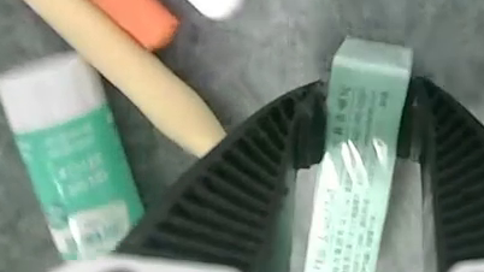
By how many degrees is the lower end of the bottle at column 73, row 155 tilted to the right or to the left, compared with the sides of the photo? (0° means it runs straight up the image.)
to the right by 17 deg
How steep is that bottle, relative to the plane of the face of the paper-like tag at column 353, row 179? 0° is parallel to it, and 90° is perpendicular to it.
4 deg
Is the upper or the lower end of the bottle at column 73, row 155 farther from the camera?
the lower end
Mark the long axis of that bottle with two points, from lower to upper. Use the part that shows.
column 104, row 253 and column 45, row 58
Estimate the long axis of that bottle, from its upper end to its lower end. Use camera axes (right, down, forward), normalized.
(0.26, 0.92, 0.28)
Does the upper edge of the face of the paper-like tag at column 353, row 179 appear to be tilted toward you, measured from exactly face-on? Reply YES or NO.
YES
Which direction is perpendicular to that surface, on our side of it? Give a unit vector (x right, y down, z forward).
(-0.30, 0.42, -0.85)
